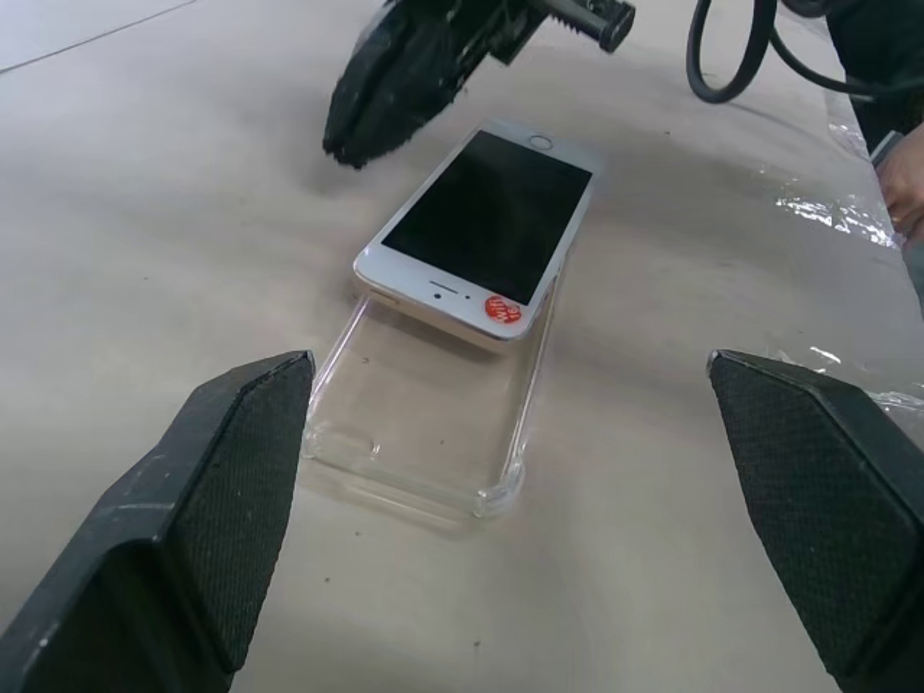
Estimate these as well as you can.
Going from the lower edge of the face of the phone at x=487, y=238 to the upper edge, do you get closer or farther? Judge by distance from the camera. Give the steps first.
Normal (right, down, forward): [0.18, -0.65, -0.74]
Result: Farther
